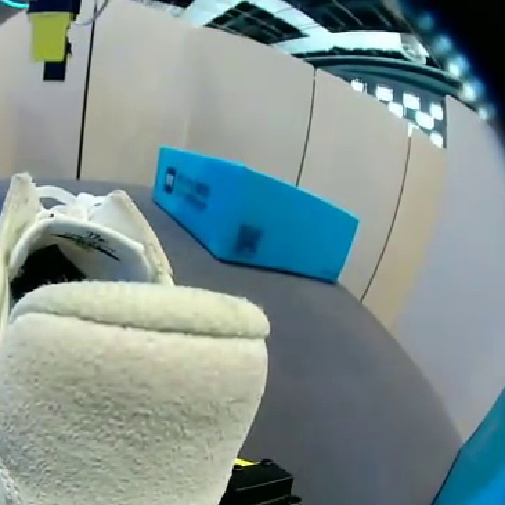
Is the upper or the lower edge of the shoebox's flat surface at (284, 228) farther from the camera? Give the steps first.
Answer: Normal (right, down, forward): x=0.52, y=0.41, z=-0.75
Result: the lower edge
